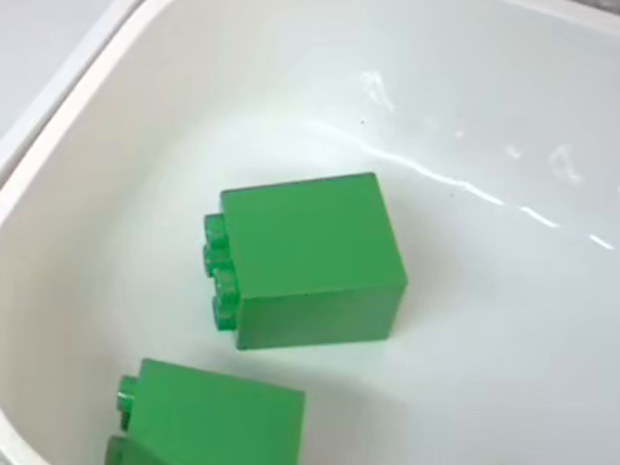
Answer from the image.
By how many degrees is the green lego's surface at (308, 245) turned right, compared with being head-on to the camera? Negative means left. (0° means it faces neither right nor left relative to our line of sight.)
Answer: 6
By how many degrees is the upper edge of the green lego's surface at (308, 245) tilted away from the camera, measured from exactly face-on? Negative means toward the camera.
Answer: 28
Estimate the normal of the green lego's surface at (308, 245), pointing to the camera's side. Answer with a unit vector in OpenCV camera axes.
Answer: x=0.09, y=-0.47, z=-0.88
